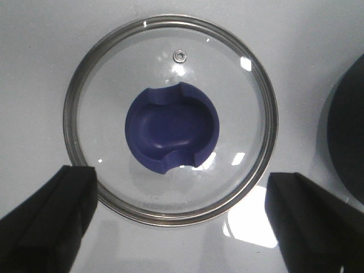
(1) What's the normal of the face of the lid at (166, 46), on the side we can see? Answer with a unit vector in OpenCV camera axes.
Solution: [0.05, 0.11, -0.99]
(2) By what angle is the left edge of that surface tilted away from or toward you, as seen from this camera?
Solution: 0°.
